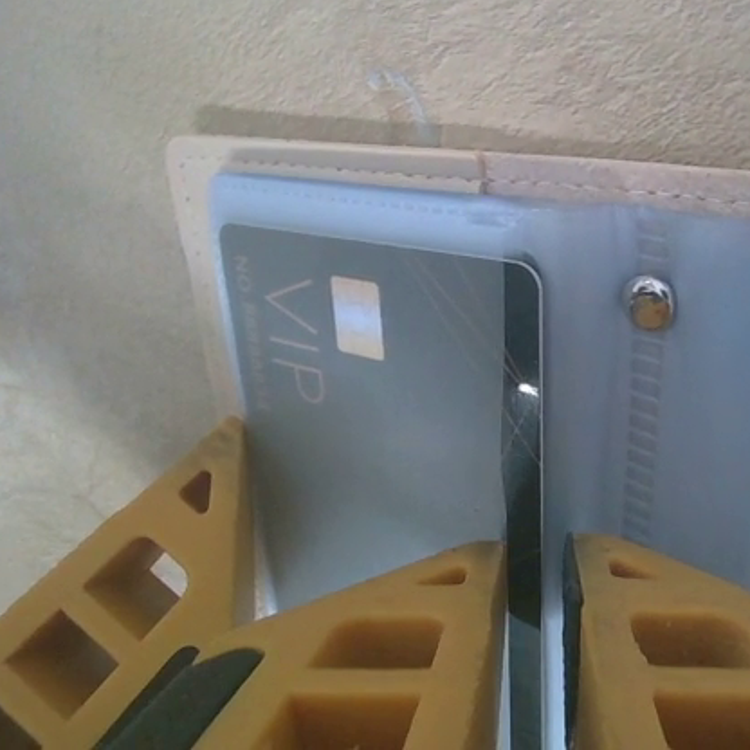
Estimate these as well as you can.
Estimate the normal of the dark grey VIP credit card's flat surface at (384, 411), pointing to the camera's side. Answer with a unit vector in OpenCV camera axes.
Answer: x=-0.64, y=0.38, z=-0.67
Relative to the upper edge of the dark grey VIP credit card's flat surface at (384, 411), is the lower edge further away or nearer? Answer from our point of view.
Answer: Further away
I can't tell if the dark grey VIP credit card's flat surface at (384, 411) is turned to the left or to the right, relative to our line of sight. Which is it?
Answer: Left
